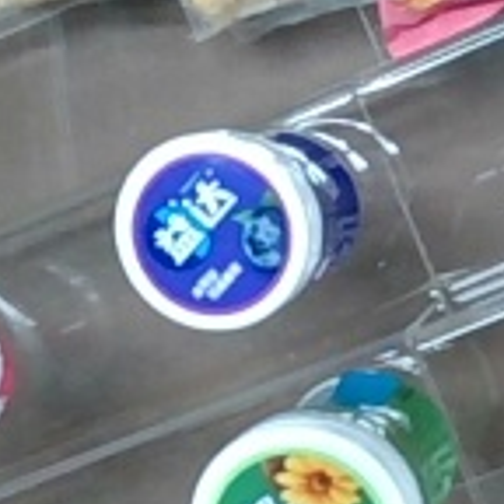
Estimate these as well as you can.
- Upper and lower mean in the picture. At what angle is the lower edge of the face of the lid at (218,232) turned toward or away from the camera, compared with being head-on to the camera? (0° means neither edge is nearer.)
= Away from the camera by 5 deg.
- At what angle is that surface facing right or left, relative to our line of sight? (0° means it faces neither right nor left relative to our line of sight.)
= Left by 17 deg.
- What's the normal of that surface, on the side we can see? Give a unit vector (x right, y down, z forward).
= (-0.28, 0.10, -0.96)
